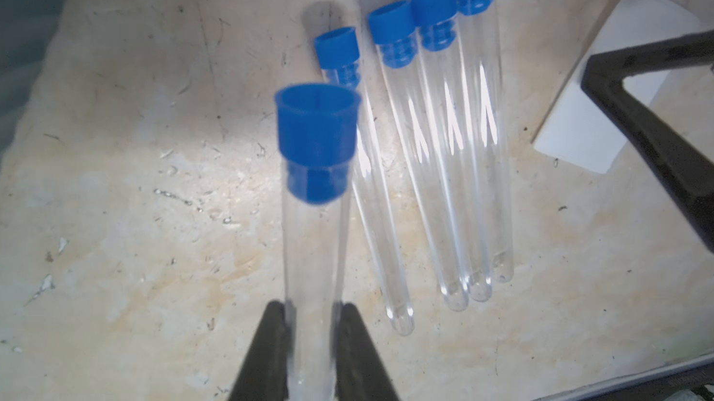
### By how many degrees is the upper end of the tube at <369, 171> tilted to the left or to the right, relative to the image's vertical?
To the left by 11°.

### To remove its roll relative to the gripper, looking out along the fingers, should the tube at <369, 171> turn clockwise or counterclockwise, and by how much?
Turn it clockwise by 15°.

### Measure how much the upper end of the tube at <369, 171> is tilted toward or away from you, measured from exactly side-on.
Toward me by 42°.

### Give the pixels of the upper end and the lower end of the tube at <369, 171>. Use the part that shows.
<341, 28> and <401, 336>

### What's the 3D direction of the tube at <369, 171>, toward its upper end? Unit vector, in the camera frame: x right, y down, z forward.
[-0.17, -0.76, -0.63]

